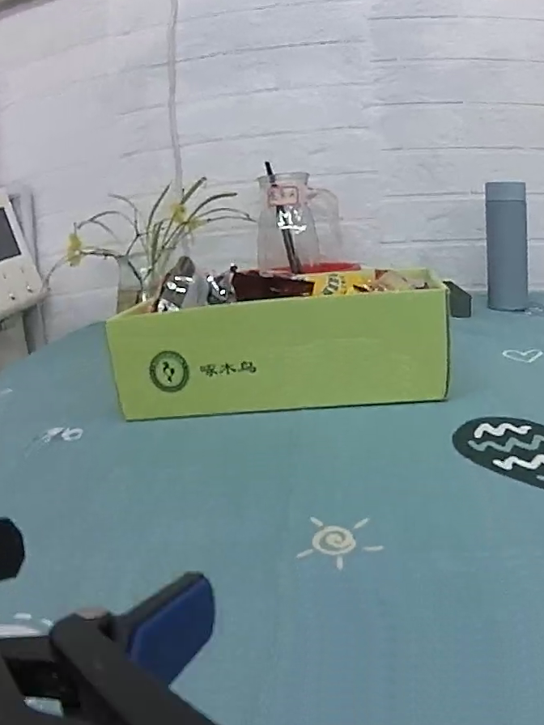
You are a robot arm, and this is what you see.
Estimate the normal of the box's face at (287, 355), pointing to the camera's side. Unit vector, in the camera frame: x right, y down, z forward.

[-0.16, 0.28, -0.95]

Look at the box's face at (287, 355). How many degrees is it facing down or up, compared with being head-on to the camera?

down by 16°

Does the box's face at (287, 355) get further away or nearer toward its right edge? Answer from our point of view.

nearer

